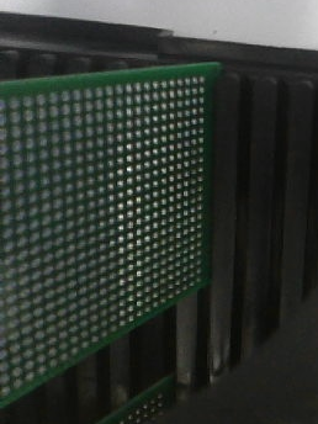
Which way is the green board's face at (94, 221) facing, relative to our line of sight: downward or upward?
down
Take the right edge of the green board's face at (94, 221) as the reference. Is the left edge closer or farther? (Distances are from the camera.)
closer
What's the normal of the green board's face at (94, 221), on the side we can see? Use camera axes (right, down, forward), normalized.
[0.74, 0.21, -0.64]
